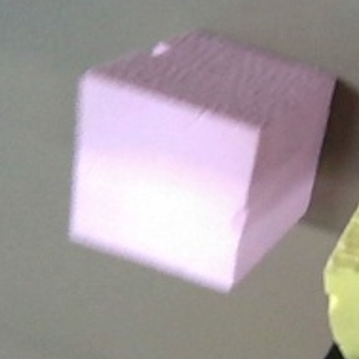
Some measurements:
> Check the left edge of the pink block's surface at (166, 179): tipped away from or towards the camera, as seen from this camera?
Away from the camera.
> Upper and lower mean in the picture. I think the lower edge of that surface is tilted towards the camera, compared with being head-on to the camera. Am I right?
Nope.
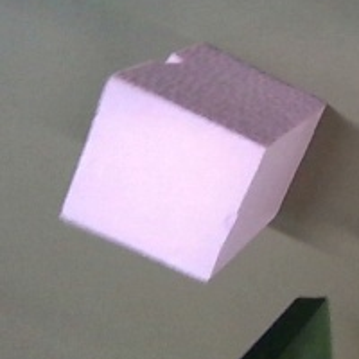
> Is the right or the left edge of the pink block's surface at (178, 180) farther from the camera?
The left edge.
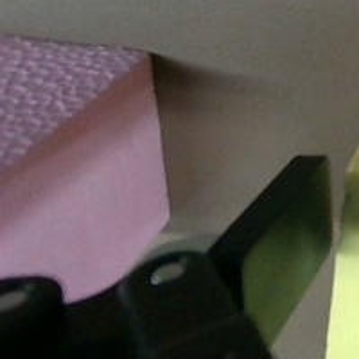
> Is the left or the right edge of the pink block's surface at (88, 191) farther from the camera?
The right edge.
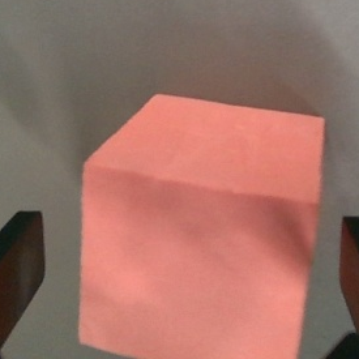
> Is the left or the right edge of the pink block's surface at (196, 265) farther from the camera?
The left edge.
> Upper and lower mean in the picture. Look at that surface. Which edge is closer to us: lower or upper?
The upper edge.
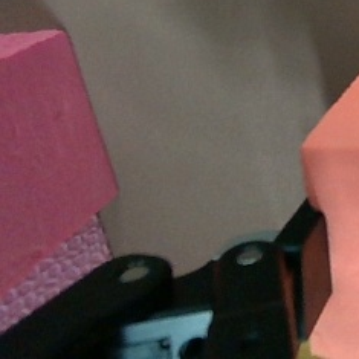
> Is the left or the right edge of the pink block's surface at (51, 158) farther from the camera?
The right edge.
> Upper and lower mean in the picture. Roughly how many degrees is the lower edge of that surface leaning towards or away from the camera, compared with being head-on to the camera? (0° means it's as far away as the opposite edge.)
1° away from the camera.
